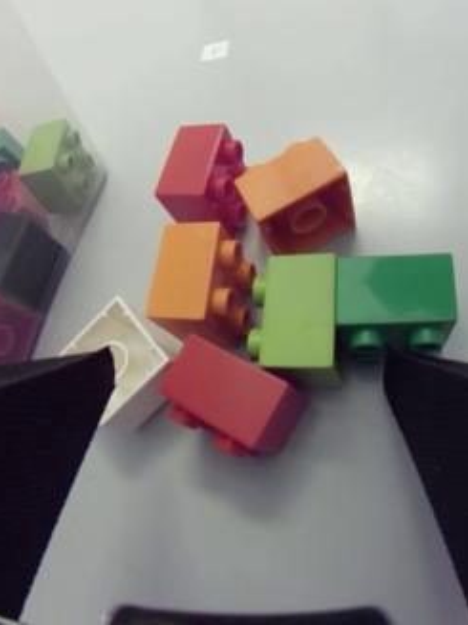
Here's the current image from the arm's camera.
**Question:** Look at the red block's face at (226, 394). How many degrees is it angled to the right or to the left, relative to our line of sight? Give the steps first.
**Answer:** Normal (right, down, forward): x=-0.31, y=-0.33, z=-0.89
Result: to the left by 19 degrees

